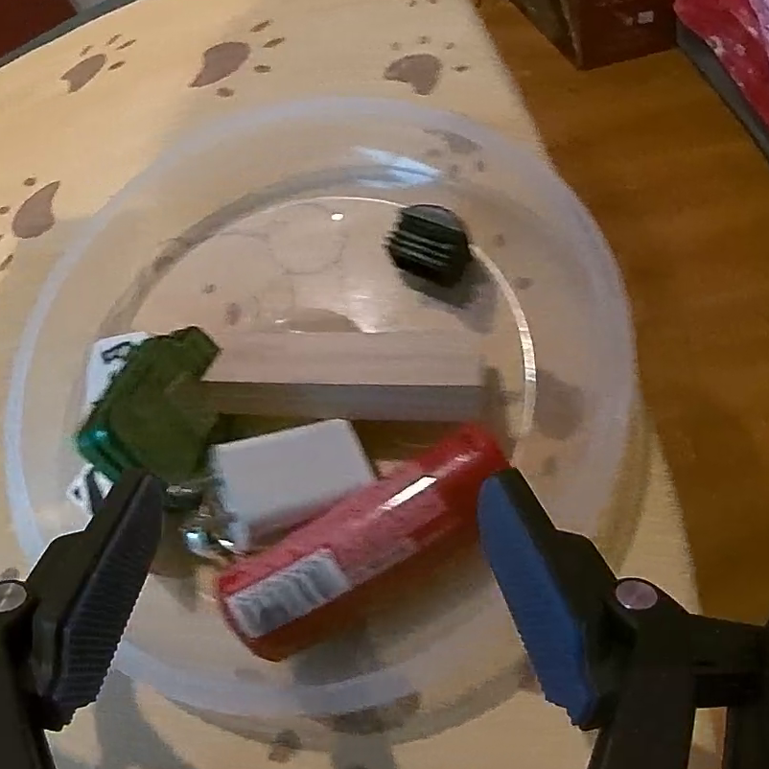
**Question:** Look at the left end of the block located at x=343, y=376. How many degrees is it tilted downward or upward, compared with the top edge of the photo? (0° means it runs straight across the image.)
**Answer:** 0 degrees

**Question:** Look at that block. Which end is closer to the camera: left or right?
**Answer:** right

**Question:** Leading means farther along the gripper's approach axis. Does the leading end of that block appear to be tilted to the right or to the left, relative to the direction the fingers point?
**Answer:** left

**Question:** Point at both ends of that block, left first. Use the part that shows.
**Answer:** x=202, y=376 and x=483, y=375

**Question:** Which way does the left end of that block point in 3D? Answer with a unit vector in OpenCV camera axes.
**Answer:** [-0.99, 0.00, 0.17]

